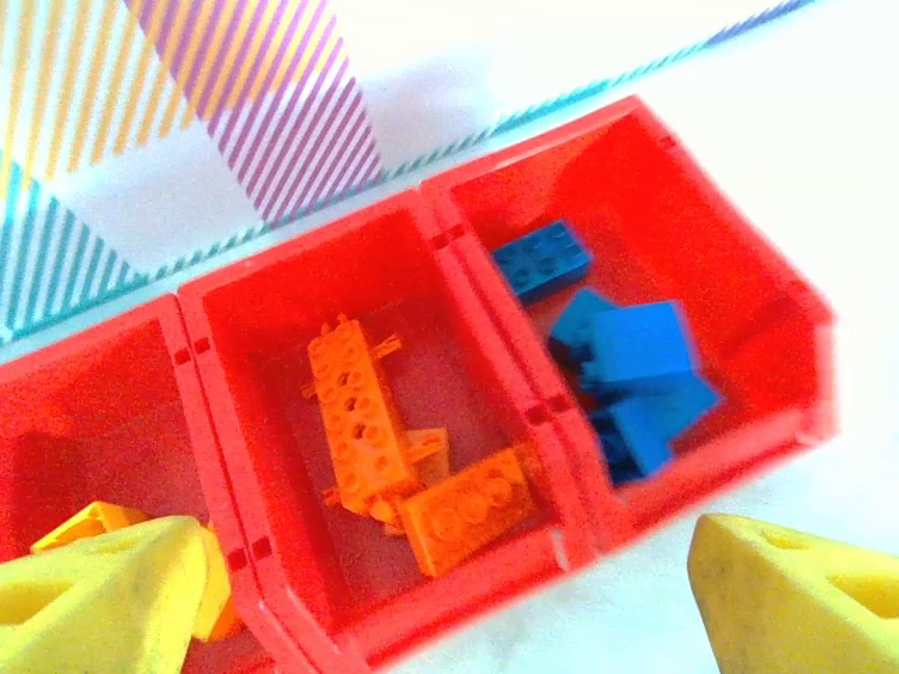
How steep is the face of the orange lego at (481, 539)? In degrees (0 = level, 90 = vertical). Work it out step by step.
Normal (right, down, forward): (0.36, -0.41, -0.84)
Up: (-0.06, -0.41, -0.91)
Result: 25 deg
